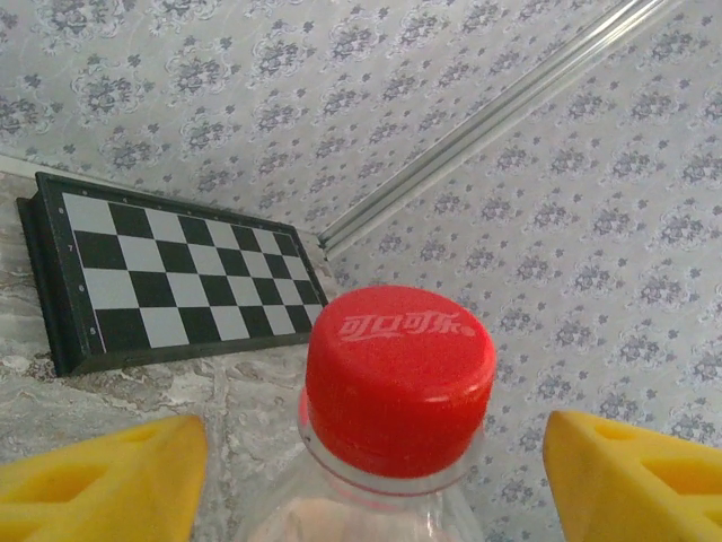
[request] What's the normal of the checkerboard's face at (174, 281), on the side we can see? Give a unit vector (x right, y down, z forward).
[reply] (0.75, -0.51, -0.42)
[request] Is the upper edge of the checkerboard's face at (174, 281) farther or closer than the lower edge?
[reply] Farther
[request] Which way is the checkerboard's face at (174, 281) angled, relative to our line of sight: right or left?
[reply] Right
